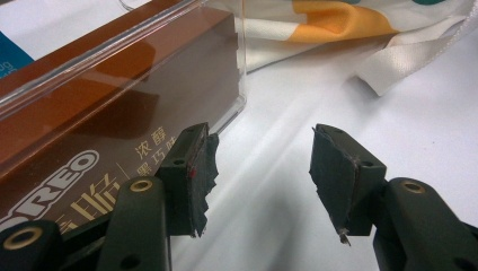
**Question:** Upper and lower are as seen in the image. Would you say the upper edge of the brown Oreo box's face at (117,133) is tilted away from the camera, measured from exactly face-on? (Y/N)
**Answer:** N

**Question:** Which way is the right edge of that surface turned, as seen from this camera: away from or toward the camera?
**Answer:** away

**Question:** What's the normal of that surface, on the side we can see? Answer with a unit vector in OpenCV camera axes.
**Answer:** [0.81, 0.42, -0.41]

